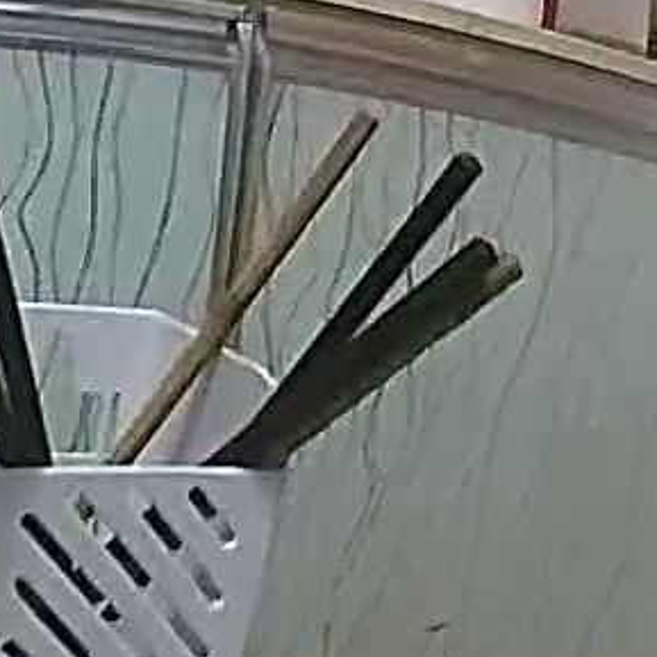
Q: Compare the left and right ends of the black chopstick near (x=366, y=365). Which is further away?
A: left
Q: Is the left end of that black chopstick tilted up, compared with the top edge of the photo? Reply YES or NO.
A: NO
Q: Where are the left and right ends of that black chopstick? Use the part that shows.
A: (x=221, y=480) and (x=509, y=250)
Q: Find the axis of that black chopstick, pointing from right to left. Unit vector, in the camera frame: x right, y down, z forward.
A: x=-0.73, y=0.61, z=0.31
